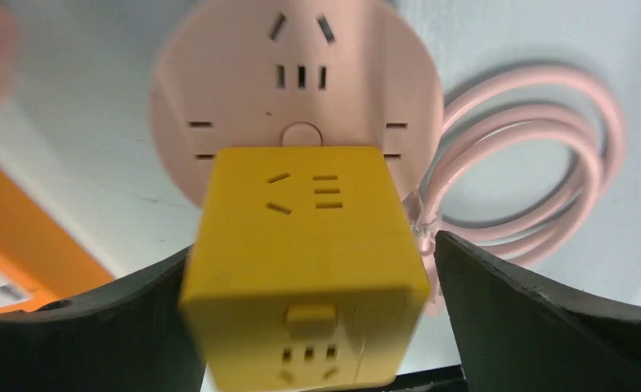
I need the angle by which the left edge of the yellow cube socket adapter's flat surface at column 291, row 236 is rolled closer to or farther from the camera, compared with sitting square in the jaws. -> 3° closer.
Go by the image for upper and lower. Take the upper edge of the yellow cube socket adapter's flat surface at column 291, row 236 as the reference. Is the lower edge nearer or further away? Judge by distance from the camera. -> Nearer.
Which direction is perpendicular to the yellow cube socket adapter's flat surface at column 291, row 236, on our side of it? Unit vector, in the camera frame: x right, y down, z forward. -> [0.03, -0.73, -0.68]
